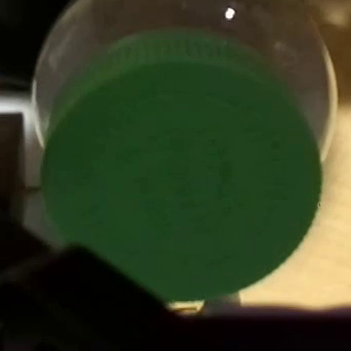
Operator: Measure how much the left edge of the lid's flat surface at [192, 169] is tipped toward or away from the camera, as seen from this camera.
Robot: 3° toward the camera.
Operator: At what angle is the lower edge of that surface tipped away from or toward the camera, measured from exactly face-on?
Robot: 26° away from the camera.
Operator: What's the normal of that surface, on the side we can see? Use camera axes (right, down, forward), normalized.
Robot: [0.02, 0.44, -0.90]
